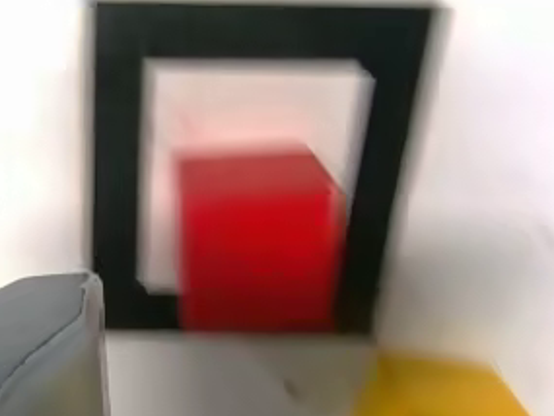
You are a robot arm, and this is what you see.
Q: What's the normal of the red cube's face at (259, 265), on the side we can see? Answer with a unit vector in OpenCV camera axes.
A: [0.19, 0.34, -0.92]
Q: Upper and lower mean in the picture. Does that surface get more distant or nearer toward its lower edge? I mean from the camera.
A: more distant
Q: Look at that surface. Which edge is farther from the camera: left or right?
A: right
